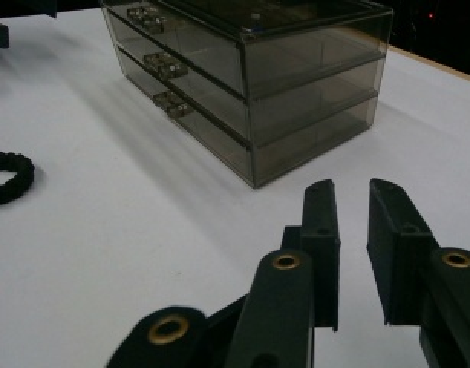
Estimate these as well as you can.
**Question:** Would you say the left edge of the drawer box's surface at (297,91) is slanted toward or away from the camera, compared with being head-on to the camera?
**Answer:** toward the camera

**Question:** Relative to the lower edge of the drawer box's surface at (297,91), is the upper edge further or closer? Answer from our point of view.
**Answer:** closer

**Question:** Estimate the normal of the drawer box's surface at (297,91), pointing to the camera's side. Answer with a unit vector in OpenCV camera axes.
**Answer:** [0.56, 0.50, -0.67]

